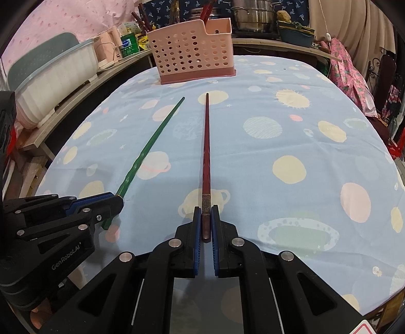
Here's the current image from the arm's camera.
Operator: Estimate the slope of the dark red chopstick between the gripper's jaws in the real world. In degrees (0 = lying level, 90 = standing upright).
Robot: 1°
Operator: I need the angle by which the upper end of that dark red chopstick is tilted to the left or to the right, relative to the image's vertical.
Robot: right by 1°
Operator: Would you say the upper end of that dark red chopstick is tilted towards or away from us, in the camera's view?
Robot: away
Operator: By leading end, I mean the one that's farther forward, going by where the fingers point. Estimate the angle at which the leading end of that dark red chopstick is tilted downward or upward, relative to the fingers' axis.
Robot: up by 37°
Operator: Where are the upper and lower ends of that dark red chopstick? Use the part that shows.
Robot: (207, 93) and (205, 242)
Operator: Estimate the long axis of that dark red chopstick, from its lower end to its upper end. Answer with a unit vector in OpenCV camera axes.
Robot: x=0.02, y=-0.76, z=0.65
